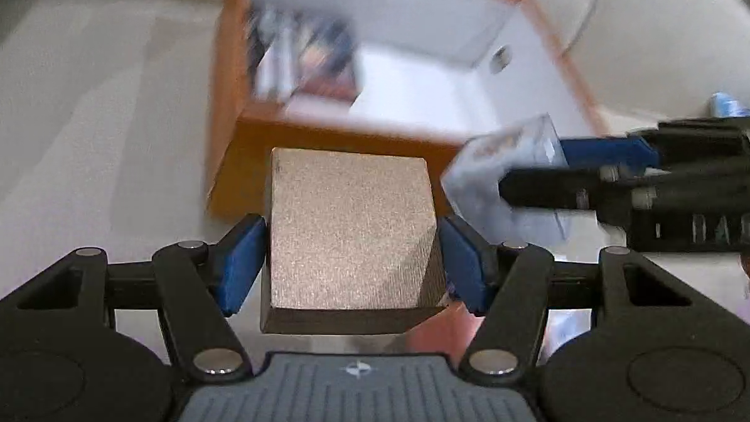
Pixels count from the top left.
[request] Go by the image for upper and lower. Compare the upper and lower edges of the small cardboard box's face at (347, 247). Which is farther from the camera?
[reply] upper
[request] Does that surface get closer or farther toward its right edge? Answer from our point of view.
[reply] farther
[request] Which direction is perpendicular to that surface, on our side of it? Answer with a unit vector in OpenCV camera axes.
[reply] x=0.28, y=-0.43, z=-0.86
